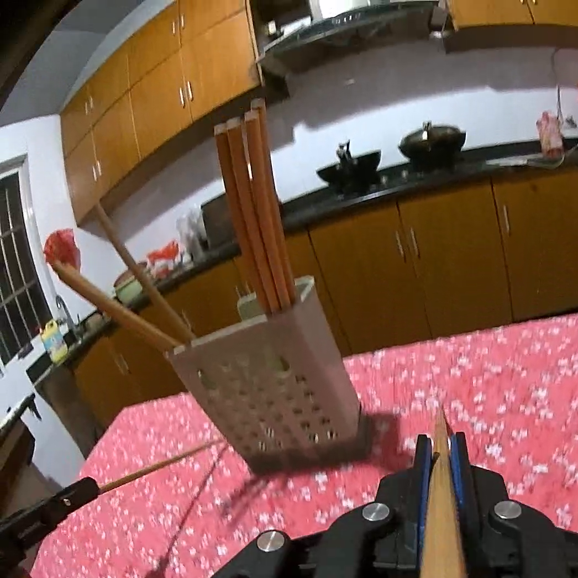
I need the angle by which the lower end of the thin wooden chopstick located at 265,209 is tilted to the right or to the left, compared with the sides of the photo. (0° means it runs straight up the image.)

right by 9°

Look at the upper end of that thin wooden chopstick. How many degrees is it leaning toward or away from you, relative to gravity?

toward by 28°

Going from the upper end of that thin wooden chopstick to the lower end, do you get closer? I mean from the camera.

no

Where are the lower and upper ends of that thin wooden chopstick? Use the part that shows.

286,309 and 253,110

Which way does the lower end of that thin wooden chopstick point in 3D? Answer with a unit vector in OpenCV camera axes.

x=0.18, y=0.74, z=0.64

